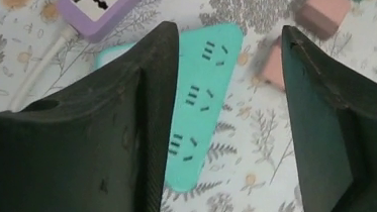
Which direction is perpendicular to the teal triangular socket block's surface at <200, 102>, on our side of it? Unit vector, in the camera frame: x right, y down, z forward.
(0.24, -0.01, -0.97)

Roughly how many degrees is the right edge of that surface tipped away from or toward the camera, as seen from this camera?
16 deg away.

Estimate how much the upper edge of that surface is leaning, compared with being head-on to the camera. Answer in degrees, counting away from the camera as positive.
1

